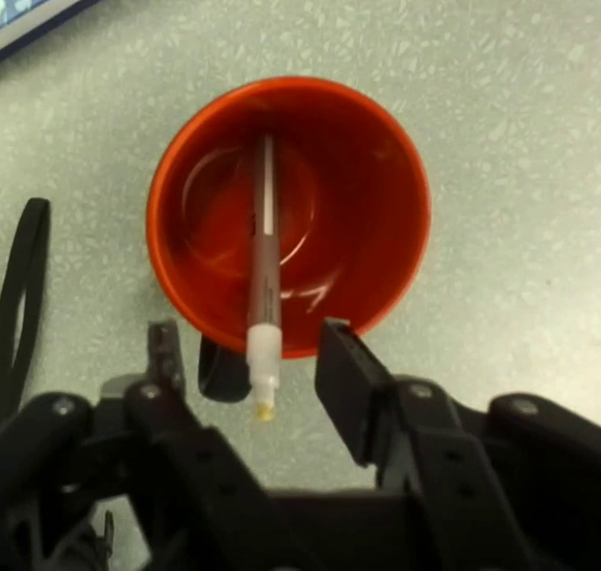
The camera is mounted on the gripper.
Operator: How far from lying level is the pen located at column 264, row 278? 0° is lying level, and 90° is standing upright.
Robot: 46°
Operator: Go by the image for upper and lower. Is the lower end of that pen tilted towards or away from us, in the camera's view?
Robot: Towards
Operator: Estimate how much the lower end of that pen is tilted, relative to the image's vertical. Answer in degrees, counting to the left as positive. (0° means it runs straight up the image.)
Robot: 1
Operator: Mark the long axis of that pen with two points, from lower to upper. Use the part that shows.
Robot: column 263, row 419 and column 266, row 135
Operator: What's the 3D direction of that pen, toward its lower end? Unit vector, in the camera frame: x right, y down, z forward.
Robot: [0.02, 0.81, -0.58]
